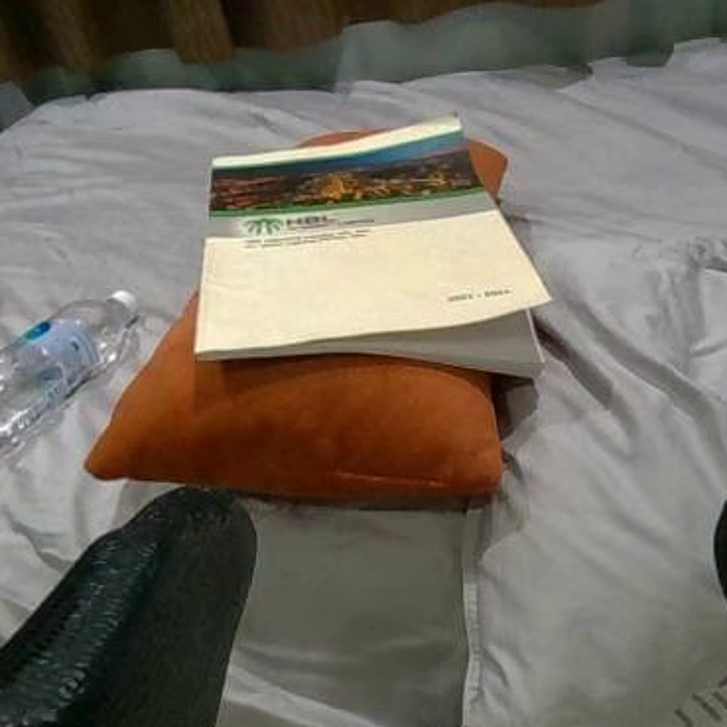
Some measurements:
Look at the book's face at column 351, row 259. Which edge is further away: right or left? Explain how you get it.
Normal (right, down, forward): (-0.09, -0.82, -0.56)
Result: left
